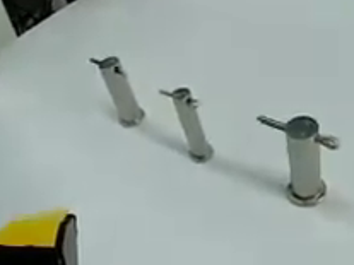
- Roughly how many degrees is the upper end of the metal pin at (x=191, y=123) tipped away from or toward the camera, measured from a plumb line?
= Away by 1 deg
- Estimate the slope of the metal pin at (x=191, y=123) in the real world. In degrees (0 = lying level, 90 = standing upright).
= 89 deg
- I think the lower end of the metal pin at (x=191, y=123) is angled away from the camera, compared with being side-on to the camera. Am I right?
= Yes
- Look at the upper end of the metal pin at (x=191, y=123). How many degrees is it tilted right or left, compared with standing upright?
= 0 deg
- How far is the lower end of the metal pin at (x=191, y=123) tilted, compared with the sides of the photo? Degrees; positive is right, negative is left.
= 19
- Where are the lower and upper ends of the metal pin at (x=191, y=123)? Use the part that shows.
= (x=204, y=161) and (x=178, y=85)
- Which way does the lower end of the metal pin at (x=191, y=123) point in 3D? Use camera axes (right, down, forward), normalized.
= x=0.27, y=0.71, z=0.65
